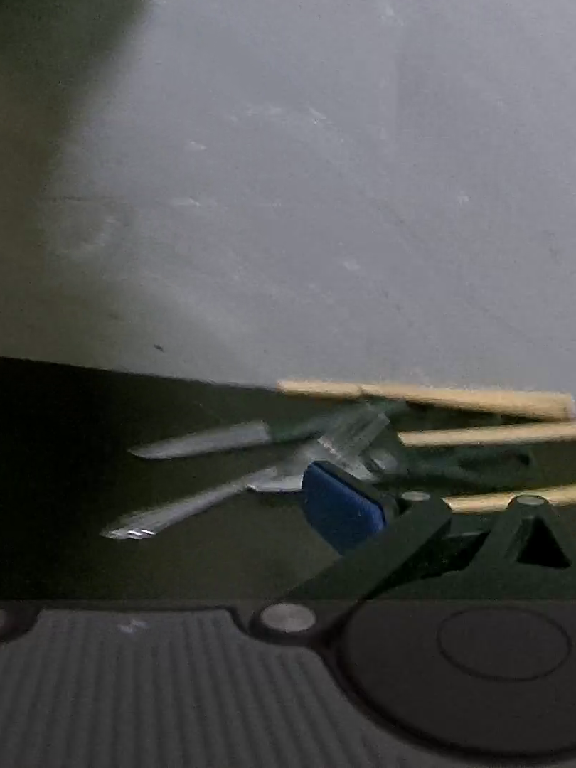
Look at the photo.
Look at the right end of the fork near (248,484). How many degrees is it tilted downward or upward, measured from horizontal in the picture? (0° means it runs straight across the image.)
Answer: 22° up
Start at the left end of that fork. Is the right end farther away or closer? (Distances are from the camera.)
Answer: farther away
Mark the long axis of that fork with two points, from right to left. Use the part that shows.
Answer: (389,421) and (103,537)
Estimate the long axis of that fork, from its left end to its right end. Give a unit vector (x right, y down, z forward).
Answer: (0.85, -0.32, 0.41)
